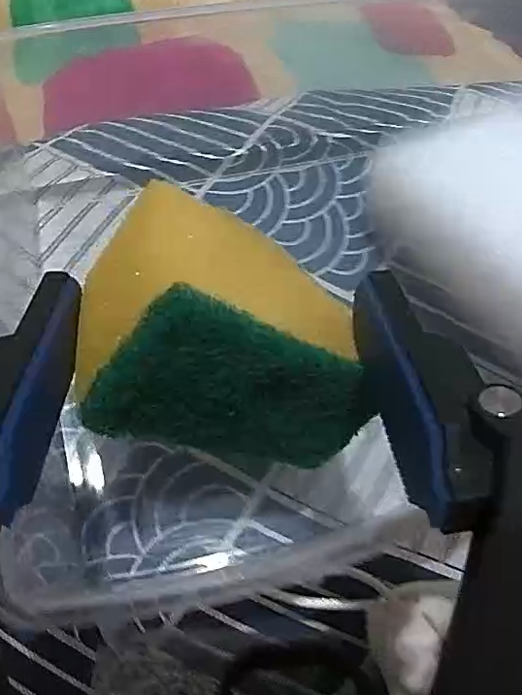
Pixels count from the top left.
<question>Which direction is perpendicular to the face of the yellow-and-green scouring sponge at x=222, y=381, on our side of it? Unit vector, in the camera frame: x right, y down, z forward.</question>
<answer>[0.19, 0.65, -0.74]</answer>
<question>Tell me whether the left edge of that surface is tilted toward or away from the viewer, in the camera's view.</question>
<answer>toward</answer>
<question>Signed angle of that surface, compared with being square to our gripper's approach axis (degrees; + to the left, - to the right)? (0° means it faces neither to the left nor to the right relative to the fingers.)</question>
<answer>-7</answer>
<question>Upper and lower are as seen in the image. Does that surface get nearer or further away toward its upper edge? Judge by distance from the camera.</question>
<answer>nearer</answer>
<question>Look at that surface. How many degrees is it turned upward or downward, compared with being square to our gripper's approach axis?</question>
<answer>down by 5°</answer>
